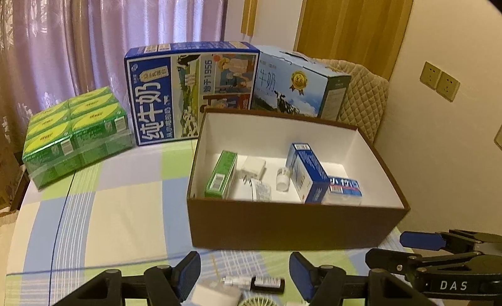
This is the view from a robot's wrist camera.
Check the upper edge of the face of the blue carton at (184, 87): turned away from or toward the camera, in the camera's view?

toward the camera

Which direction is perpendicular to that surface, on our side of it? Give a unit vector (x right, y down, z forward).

(0.32, 0.61, -0.73)

